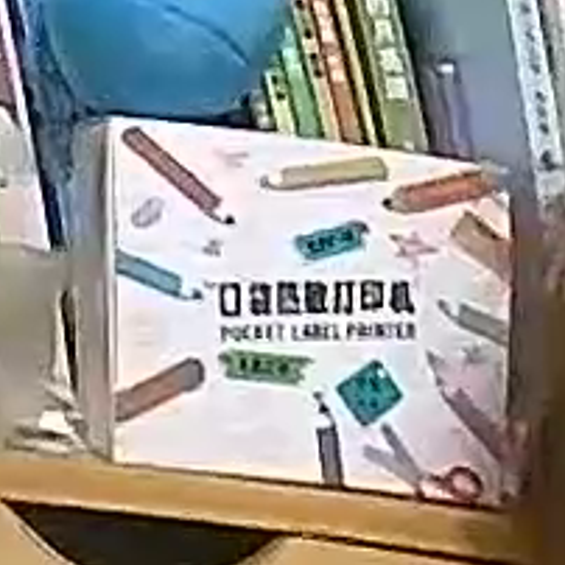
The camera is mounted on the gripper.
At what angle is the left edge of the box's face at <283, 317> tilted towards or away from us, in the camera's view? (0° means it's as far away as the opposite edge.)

Towards by 16°

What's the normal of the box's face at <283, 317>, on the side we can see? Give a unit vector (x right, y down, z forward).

x=0.28, y=-0.01, z=-0.96

